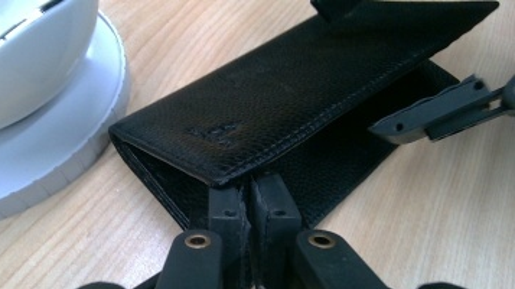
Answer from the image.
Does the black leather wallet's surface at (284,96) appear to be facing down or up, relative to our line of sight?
Up
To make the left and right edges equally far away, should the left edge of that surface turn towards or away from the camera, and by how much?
Turn it 8° towards the camera
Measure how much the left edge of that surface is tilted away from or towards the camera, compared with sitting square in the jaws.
12° away from the camera
